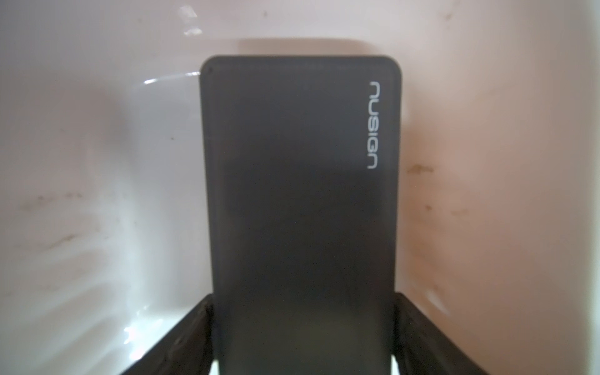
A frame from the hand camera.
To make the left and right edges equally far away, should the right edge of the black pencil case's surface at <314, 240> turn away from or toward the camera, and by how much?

turn it 5 deg toward the camera

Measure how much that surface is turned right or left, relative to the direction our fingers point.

2 deg right

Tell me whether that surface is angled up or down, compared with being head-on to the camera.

down

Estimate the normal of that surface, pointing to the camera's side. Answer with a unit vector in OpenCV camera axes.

[0.02, 0.10, -0.99]

